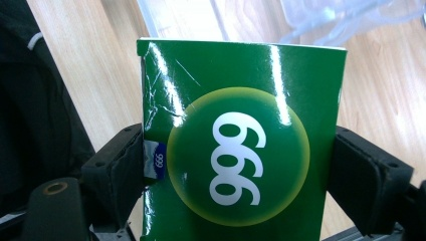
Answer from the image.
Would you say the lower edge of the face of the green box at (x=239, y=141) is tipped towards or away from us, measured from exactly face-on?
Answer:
Away.
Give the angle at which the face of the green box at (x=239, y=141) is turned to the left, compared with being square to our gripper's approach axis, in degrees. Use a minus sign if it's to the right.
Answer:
1
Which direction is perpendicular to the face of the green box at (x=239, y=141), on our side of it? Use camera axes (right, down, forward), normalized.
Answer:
(-0.01, 0.16, -0.99)
